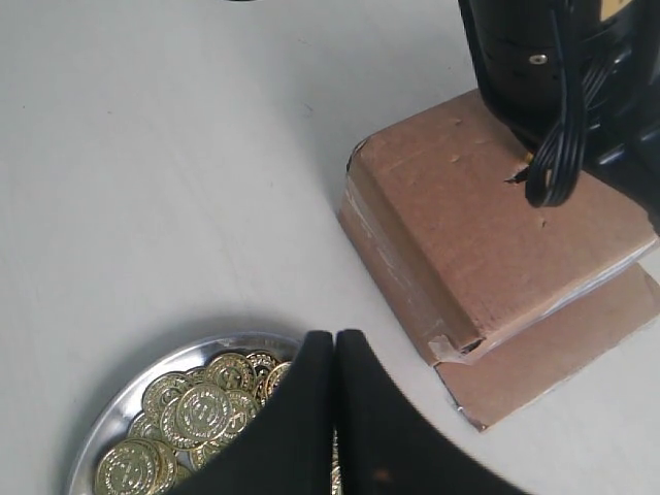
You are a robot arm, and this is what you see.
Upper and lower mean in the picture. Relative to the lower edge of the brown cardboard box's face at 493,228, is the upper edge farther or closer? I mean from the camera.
farther
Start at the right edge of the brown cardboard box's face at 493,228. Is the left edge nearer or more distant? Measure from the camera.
nearer
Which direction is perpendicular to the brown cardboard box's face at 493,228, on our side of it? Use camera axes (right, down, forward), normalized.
(0.11, -0.37, -0.92)
